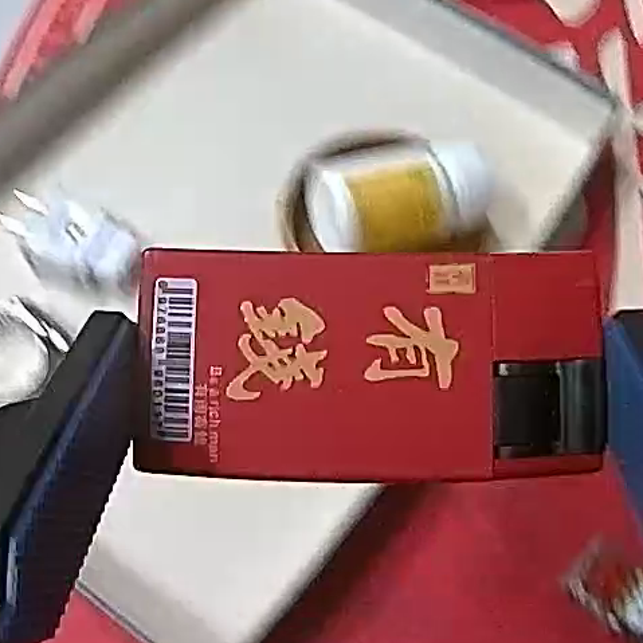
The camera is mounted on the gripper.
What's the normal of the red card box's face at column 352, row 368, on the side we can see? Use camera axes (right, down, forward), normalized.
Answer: x=-0.06, y=-0.13, z=-0.99
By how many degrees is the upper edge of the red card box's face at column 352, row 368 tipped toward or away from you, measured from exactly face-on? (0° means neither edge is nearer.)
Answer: 4° away
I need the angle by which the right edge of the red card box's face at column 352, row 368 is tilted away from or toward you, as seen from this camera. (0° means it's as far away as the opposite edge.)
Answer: 1° toward
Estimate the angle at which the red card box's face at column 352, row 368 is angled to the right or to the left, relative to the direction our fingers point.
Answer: 1° left
